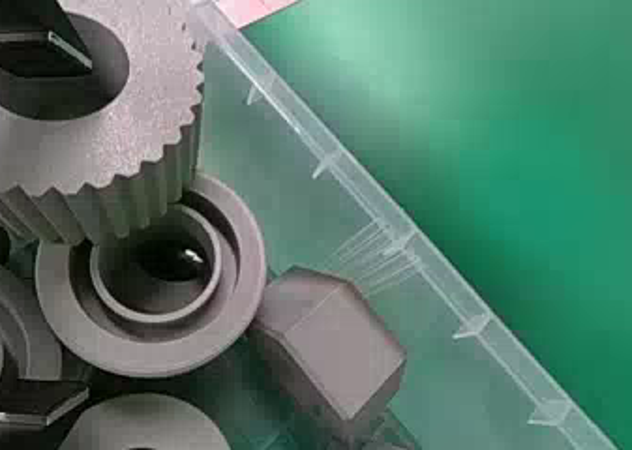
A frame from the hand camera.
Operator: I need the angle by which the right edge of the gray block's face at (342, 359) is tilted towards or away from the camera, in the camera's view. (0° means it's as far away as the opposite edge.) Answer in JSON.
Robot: {"direction": "away", "degrees": 19}
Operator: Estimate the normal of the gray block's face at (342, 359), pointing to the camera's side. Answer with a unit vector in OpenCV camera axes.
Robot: [0.26, -0.35, -0.90]
